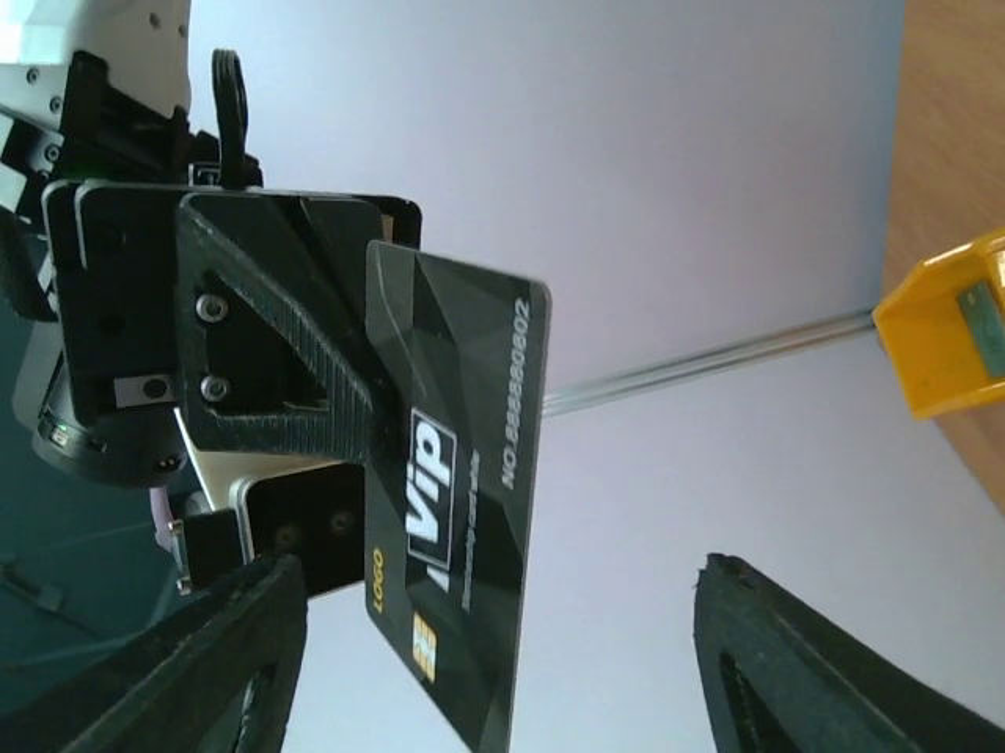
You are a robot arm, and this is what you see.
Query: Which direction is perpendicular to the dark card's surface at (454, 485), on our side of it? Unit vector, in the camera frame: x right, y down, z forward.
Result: [-0.78, 0.15, -0.60]
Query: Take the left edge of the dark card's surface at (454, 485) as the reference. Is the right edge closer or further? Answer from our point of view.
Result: closer
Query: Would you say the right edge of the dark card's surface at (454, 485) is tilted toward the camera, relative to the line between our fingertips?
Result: yes
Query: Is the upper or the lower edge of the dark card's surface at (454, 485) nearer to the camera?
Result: the upper edge
